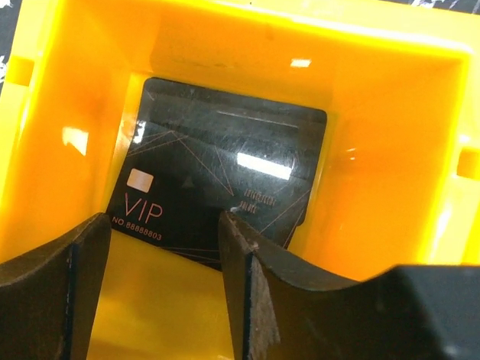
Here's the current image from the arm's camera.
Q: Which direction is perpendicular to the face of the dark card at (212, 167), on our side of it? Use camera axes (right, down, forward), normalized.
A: (0.08, 0.02, -1.00)
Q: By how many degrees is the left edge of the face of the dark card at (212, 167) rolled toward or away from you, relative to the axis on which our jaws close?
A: Away from me by 7°
